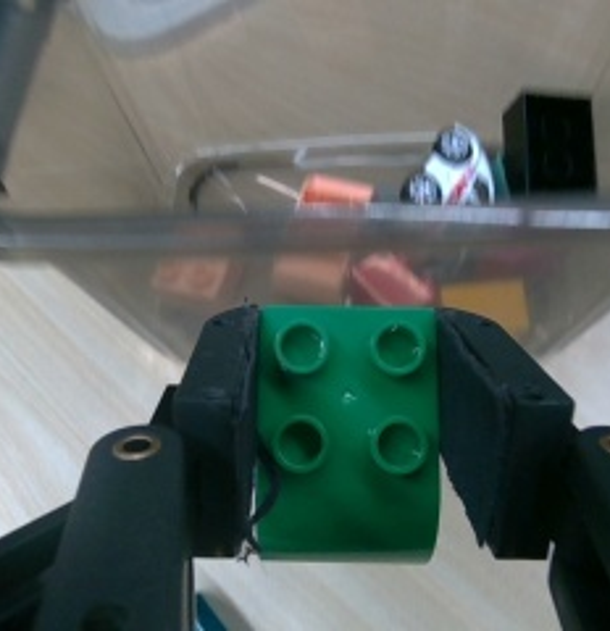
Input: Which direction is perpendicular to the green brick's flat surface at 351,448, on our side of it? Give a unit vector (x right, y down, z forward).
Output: (0.01, -0.21, -0.98)
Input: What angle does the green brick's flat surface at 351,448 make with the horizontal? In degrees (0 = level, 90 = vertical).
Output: 15 degrees
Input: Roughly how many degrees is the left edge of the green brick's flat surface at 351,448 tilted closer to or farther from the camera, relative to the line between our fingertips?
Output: farther by 1 degree
